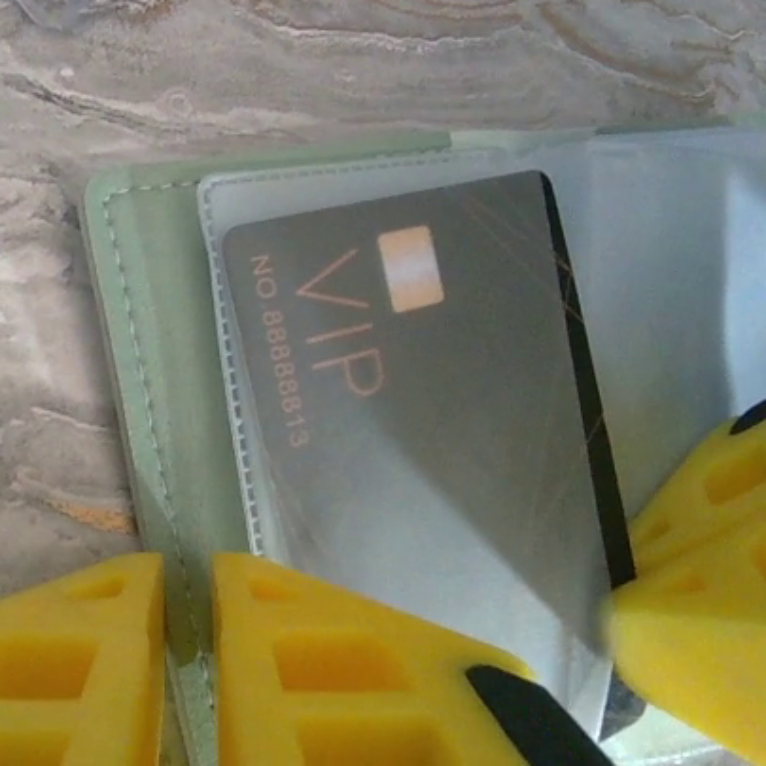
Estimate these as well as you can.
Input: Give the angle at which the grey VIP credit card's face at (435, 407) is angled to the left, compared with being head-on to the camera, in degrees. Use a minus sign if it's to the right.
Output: -34
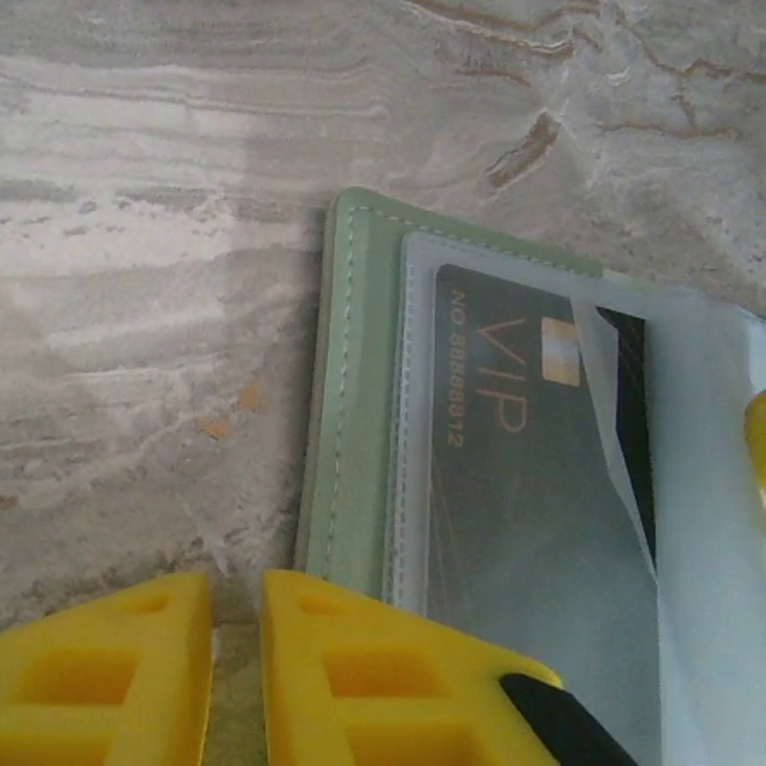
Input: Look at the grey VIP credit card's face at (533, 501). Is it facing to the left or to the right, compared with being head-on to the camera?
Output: Right.
